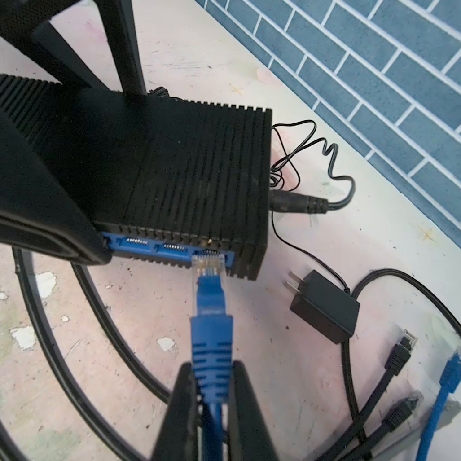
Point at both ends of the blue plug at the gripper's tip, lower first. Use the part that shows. (215, 460) and (209, 253)
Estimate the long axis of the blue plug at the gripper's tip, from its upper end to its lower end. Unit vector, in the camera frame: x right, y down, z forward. (0.06, 0.86, -0.50)
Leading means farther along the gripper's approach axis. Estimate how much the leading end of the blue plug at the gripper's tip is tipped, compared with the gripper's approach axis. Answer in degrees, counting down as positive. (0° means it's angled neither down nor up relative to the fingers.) -29
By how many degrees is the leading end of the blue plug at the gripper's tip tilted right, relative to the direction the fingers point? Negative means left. -1
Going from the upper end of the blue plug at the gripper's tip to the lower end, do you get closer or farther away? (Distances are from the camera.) Closer.
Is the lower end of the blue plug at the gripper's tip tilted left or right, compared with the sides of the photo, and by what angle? 2° right.
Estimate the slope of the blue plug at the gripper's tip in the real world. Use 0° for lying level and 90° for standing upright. 4°.
